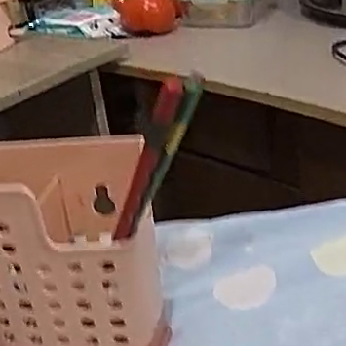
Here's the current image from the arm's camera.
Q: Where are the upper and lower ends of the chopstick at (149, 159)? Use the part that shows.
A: (178, 77) and (119, 241)
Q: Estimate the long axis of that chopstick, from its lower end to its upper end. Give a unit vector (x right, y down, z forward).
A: [0.28, -0.66, -0.70]
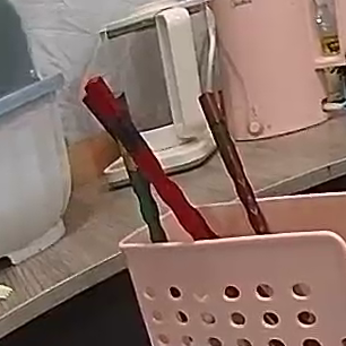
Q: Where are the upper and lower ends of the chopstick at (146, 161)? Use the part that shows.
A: (86, 81) and (208, 242)
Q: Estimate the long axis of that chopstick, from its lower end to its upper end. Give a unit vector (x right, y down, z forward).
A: [-0.58, -0.75, -0.33]
